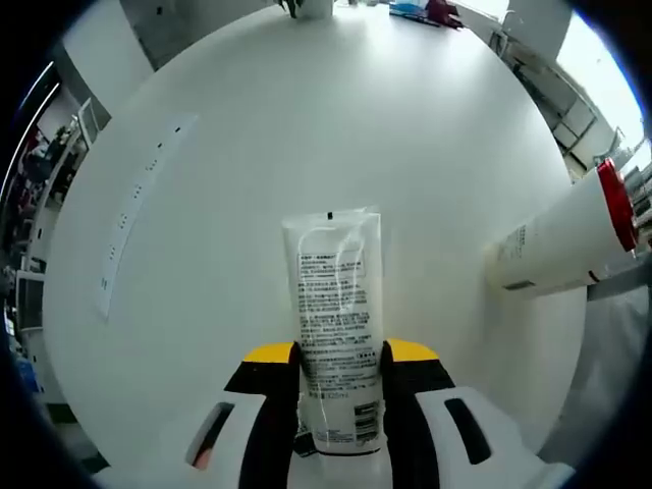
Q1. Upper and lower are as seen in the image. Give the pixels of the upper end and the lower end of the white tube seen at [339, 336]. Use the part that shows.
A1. [322, 213] and [356, 455]

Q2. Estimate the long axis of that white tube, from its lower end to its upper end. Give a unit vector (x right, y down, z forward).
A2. (-0.13, -0.99, -0.02)

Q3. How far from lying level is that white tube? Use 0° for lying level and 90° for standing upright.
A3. 20 deg

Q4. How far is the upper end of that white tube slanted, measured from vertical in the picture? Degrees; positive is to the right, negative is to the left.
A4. -8

